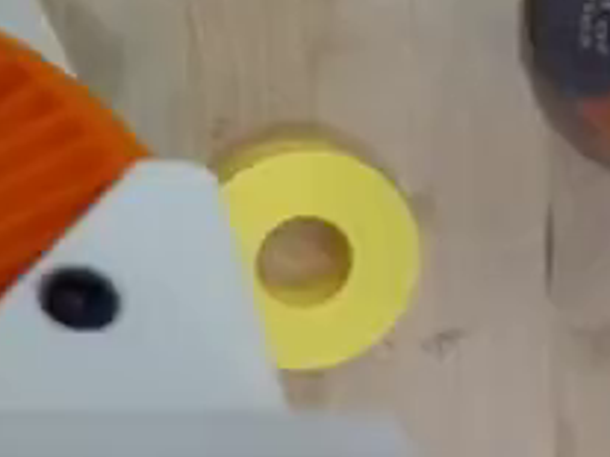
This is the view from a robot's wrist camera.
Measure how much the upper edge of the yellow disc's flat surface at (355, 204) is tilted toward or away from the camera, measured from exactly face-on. 19° toward.
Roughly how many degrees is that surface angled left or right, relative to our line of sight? 23° right.
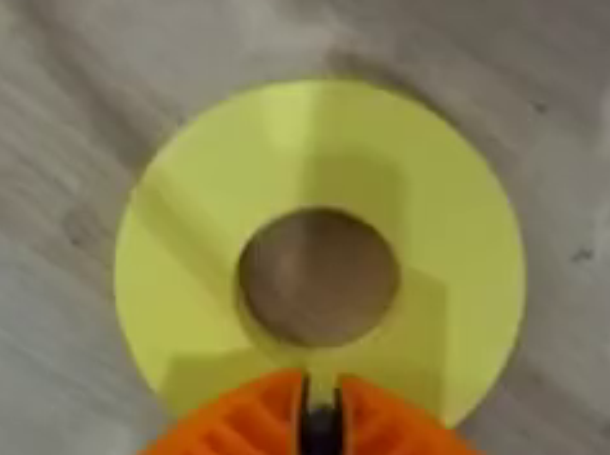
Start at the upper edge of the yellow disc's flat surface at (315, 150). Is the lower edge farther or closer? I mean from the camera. Farther.
